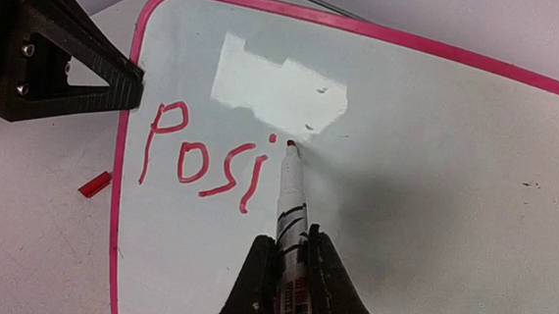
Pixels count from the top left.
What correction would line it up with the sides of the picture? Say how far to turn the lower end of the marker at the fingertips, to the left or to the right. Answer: 0°
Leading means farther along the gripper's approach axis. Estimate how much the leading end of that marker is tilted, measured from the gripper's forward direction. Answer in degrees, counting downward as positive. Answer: 7
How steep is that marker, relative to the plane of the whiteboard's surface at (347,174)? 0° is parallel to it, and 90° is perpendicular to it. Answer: 69°
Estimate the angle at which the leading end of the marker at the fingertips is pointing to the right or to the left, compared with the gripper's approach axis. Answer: 0°
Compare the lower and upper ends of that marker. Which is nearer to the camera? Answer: the lower end
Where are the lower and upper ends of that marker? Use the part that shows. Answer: (291,313) and (290,140)
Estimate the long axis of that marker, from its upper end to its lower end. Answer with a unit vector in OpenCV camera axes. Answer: [-0.03, 0.53, -0.84]
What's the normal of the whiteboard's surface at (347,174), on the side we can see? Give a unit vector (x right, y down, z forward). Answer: [-0.27, 0.27, -0.93]
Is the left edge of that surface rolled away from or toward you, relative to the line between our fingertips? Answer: away from me
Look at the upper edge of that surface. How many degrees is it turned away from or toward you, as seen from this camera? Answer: 19° toward me
